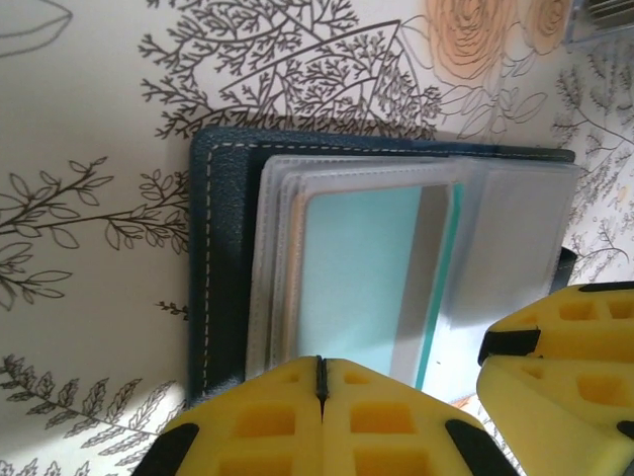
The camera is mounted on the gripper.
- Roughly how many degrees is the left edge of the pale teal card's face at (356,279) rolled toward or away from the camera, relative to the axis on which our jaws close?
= 34 degrees toward the camera
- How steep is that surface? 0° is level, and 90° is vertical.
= 0 degrees
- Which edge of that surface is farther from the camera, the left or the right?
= the right edge
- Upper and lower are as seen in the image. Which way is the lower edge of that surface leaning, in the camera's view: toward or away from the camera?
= away from the camera
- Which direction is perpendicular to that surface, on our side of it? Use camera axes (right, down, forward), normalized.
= [0.56, 0.33, -0.76]
